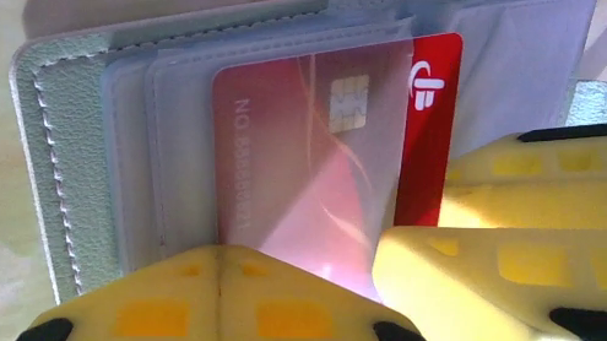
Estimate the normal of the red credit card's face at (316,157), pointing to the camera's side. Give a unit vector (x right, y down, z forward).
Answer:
x=0.56, y=0.46, z=-0.69
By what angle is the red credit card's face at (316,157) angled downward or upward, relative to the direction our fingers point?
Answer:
up by 8°
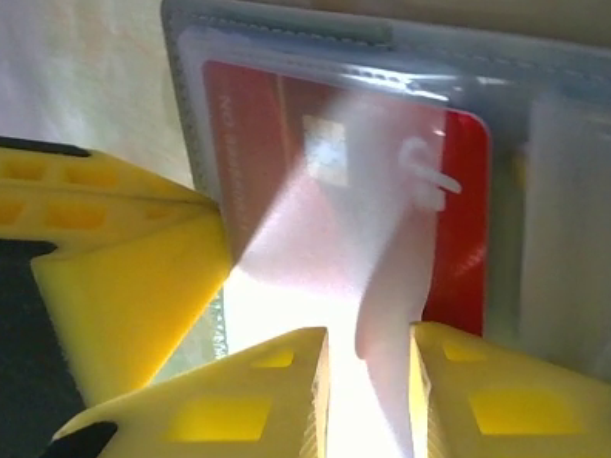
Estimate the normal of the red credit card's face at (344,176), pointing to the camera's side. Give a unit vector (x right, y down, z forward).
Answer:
x=-0.70, y=0.42, z=-0.58
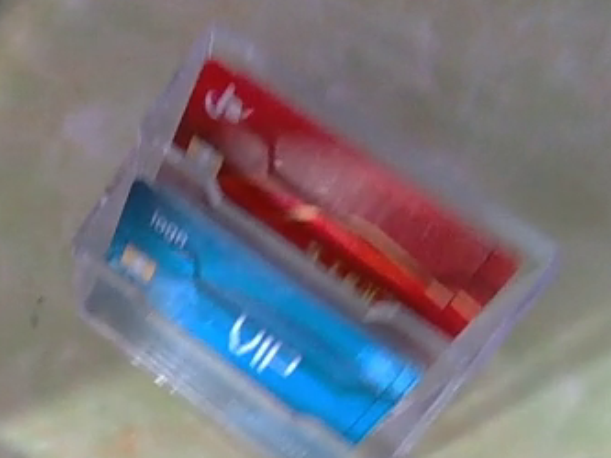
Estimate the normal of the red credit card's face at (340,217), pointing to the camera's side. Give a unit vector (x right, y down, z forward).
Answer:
x=-0.10, y=-0.01, z=-1.00
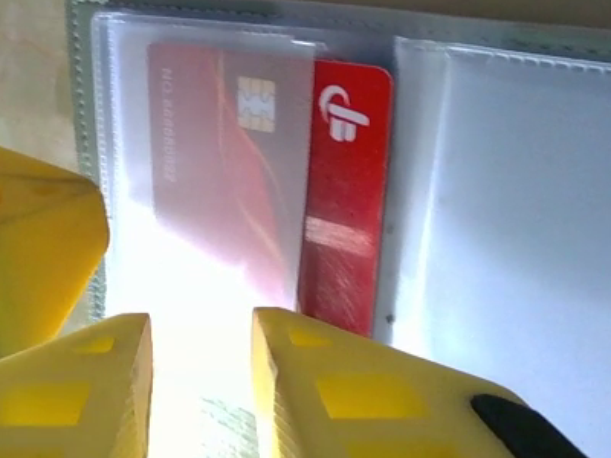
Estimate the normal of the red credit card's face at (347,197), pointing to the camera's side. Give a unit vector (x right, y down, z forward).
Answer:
x=-0.40, y=0.43, z=-0.81
